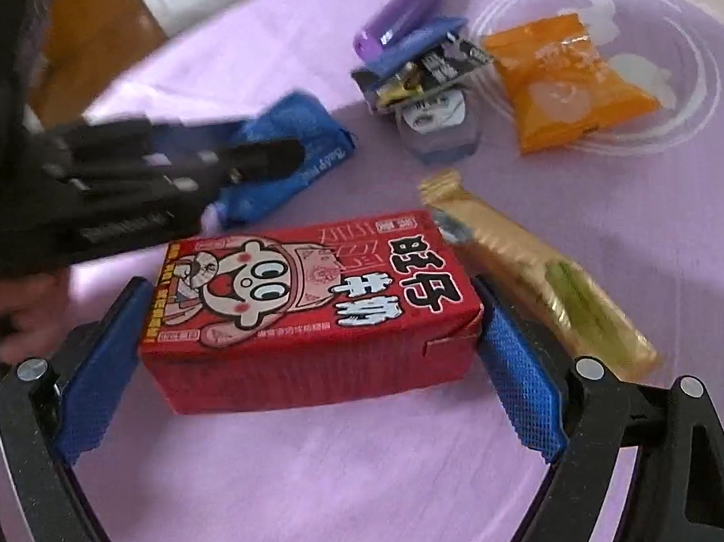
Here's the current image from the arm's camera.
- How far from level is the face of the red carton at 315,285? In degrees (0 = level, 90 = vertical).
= 24 deg
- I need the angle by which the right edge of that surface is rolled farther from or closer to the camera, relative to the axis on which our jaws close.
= Closer to the camera by 5 deg
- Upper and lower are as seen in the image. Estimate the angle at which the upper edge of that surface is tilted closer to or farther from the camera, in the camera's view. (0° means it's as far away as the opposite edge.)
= Farther from the camera by 45 deg
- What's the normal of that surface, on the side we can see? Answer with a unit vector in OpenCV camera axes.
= (0.00, -0.73, -0.69)
